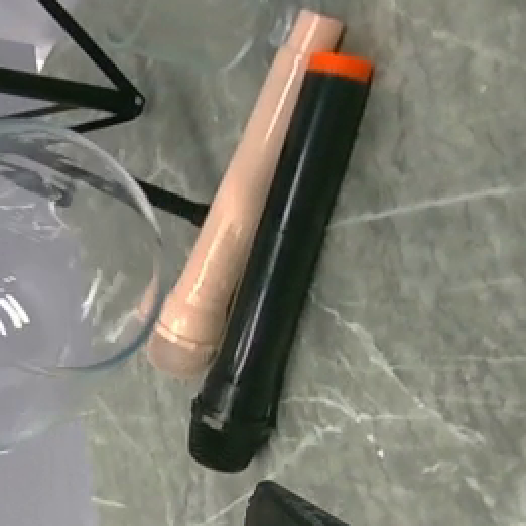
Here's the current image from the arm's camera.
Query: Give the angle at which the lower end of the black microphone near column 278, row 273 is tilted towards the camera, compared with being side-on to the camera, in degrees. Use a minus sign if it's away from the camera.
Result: -6
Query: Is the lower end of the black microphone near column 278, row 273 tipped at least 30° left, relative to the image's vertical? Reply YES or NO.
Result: NO
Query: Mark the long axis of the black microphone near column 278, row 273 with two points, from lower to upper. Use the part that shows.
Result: column 216, row 470 and column 345, row 54
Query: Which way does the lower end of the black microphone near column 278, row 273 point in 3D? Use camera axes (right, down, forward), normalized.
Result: x=-0.27, y=0.96, z=0.09
